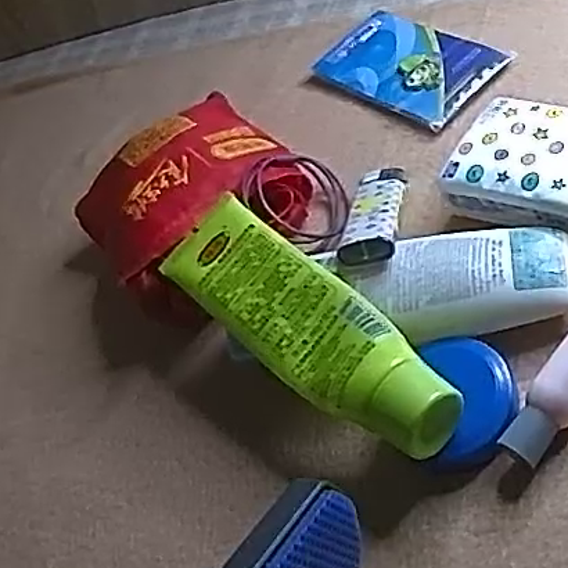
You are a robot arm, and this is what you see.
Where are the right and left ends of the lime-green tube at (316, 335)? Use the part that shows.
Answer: (448, 439) and (190, 225)
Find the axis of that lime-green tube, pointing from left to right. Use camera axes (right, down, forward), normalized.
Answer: [0.56, 0.44, -0.71]
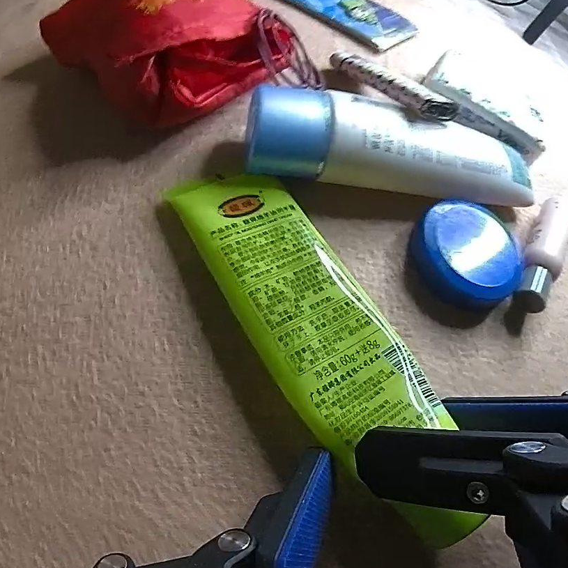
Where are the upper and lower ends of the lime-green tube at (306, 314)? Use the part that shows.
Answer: (204, 162) and (417, 461)
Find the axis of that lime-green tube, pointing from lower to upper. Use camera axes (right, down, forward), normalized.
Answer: [-0.53, -0.74, 0.41]
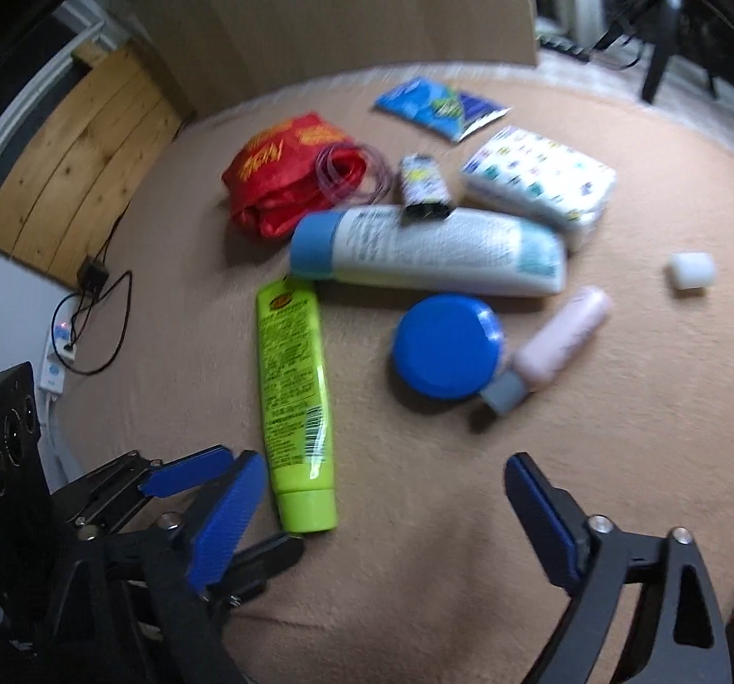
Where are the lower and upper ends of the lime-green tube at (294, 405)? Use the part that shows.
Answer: (312, 531) and (286, 277)
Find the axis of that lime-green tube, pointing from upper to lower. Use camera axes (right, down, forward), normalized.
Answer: [0.17, 0.86, -0.48]
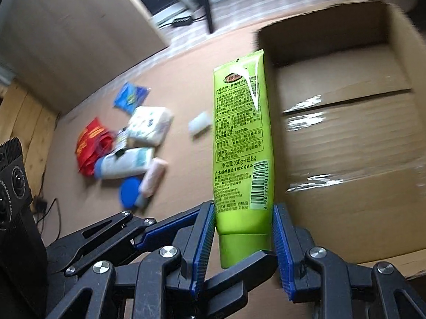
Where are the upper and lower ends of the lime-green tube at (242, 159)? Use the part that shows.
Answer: (240, 49) and (245, 268)
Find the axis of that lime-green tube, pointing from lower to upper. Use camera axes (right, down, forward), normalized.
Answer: [0.02, -0.94, 0.33]
